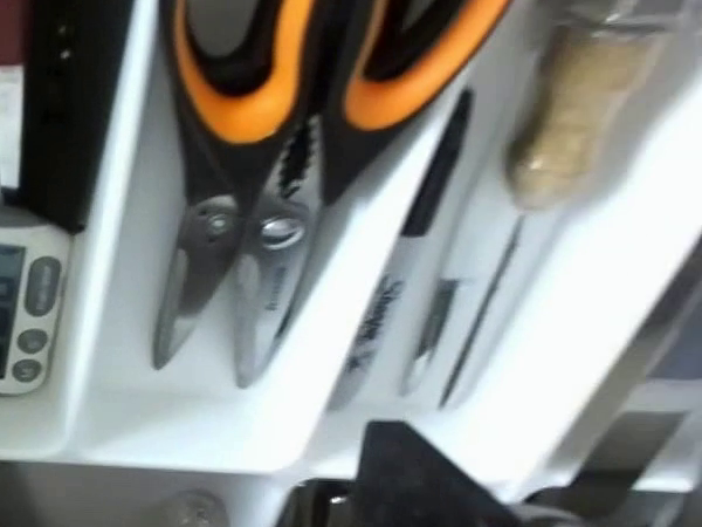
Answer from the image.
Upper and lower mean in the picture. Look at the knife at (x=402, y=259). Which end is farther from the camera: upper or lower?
the lower end
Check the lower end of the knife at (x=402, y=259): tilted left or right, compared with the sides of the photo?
left
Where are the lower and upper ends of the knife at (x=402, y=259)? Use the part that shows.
(x=338, y=412) and (x=474, y=91)
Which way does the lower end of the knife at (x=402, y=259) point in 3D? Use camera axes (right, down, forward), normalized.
[-0.27, 0.83, 0.50]
